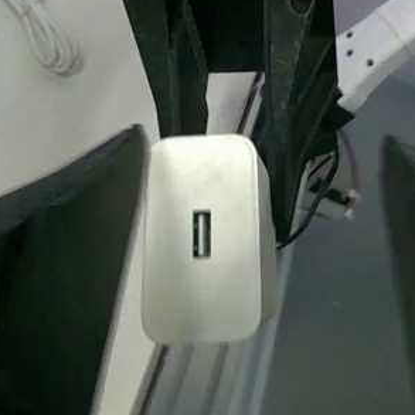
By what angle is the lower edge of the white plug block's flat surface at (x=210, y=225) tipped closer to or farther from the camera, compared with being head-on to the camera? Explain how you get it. Normal (right, down, forward): [-0.18, -0.15, -0.97]
Result: Closer by 7°
